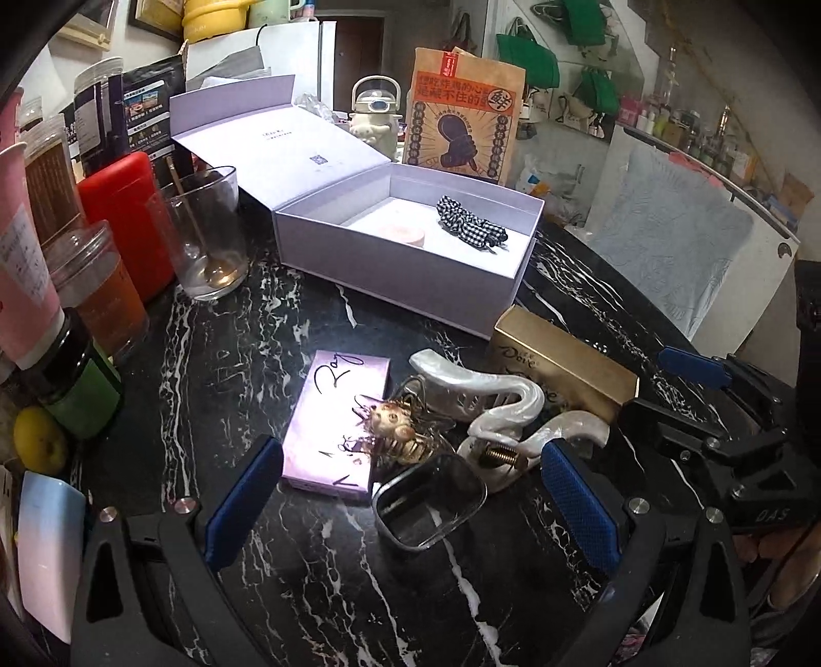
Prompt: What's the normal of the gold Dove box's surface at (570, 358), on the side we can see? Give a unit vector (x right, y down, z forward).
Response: x=0.08, y=-0.72, z=-0.69

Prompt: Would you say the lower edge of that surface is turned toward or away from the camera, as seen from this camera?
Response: Toward

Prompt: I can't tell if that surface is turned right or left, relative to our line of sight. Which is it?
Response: Right

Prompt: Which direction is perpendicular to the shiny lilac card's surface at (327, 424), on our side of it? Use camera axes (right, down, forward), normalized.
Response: x=0.08, y=-0.71, z=-0.70

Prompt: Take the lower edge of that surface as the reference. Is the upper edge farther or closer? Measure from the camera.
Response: Farther

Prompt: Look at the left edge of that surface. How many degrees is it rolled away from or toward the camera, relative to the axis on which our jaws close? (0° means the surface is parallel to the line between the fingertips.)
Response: 4° toward

